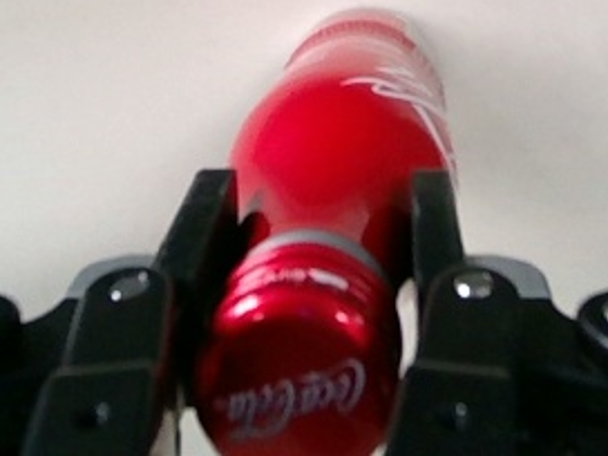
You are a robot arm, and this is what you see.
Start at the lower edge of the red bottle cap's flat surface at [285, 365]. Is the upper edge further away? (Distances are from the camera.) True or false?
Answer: false
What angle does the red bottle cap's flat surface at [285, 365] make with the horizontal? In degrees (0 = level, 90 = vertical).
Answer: 8°
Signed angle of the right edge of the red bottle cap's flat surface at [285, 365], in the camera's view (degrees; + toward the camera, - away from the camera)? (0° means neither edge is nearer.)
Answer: -2
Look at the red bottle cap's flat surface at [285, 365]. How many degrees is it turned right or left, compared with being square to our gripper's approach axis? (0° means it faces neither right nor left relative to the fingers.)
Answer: 8° right
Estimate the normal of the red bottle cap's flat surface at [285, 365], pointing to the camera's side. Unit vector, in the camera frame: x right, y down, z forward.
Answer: x=0.05, y=0.29, z=-0.96
